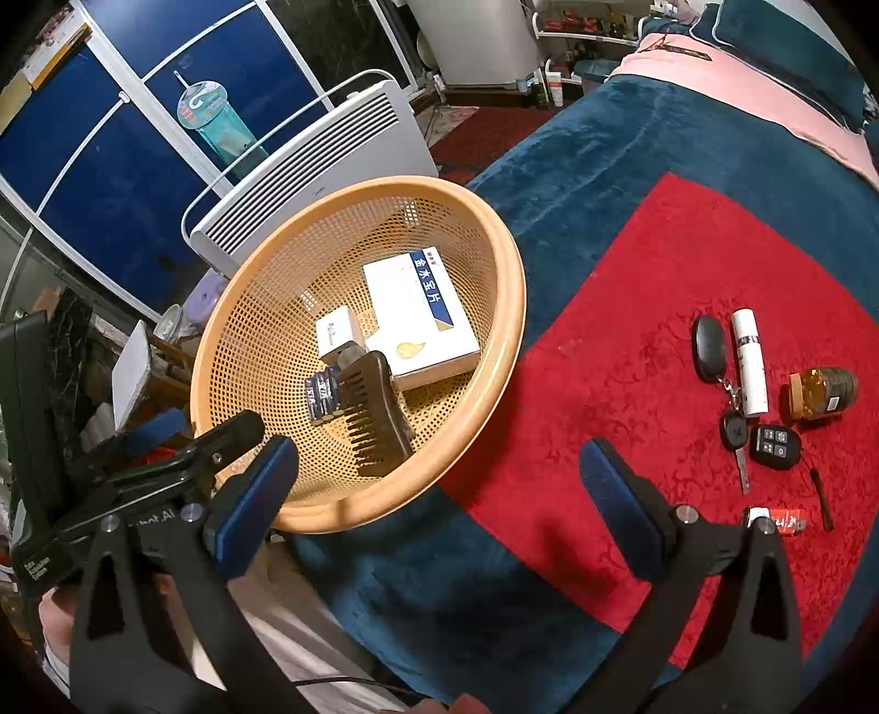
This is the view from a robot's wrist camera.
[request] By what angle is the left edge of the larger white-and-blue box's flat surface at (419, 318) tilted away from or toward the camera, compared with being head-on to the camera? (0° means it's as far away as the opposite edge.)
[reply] Away by 7°.
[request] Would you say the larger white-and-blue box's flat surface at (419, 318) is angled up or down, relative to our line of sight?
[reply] Up.
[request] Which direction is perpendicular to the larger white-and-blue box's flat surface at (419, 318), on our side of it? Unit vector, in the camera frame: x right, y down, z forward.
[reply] x=-0.05, y=-0.42, z=-0.91
